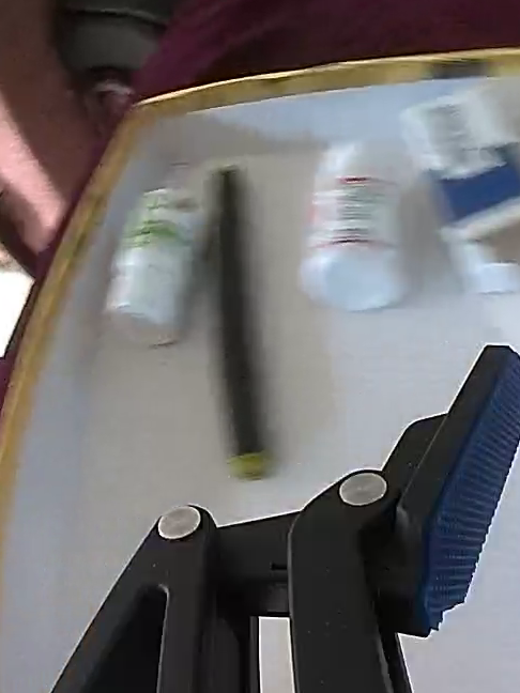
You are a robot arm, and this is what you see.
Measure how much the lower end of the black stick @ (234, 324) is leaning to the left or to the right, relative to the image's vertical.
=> right by 5 deg
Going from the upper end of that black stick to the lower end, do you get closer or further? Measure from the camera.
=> closer
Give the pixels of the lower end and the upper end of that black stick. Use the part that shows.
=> (256, 478) and (229, 168)
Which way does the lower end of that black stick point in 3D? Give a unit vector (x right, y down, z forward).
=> x=0.09, y=0.82, z=-0.56
